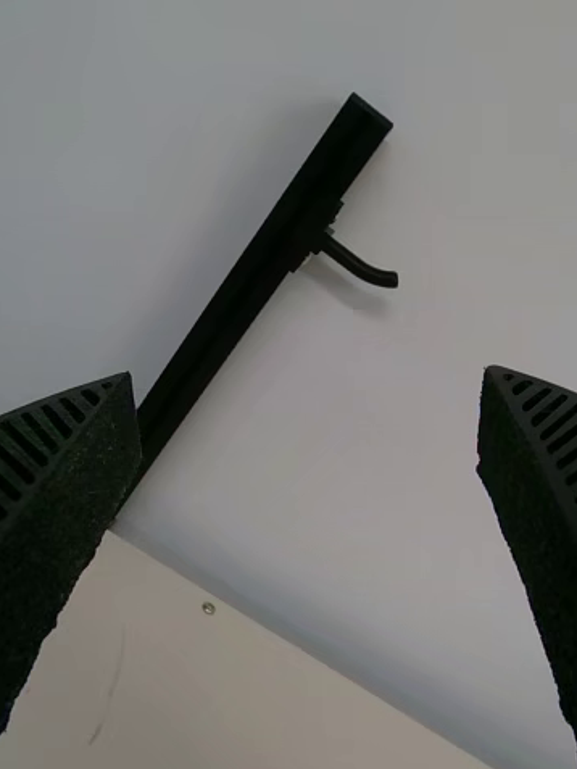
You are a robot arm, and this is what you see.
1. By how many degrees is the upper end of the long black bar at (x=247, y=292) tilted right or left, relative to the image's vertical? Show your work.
Ends: upper (x=377, y=111); lower (x=118, y=471)
Result: right by 36 deg
